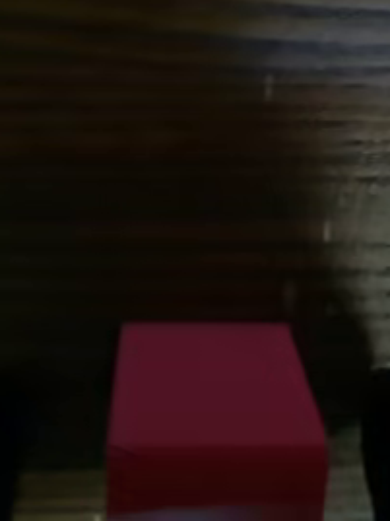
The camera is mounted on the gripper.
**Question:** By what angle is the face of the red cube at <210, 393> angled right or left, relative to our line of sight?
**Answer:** Right by 4°.

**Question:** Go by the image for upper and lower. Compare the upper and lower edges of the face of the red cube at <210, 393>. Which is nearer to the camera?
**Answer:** The lower edge.

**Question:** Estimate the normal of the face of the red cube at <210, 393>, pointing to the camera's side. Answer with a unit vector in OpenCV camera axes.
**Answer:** x=0.03, y=-0.90, z=-0.44

